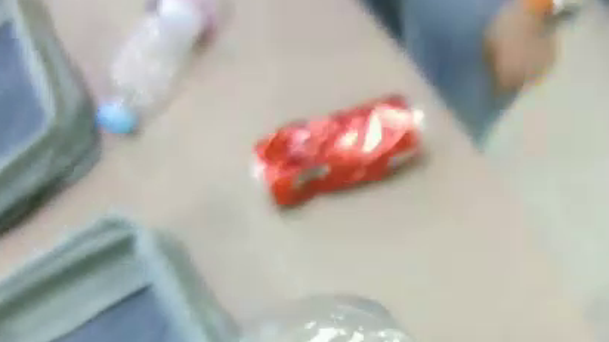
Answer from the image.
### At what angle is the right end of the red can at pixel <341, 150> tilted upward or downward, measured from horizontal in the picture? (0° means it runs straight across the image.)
19 degrees up

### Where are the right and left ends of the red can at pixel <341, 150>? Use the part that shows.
<423, 123> and <260, 180>

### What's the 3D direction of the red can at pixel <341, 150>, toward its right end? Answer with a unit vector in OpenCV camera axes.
x=0.94, y=-0.34, z=-0.01

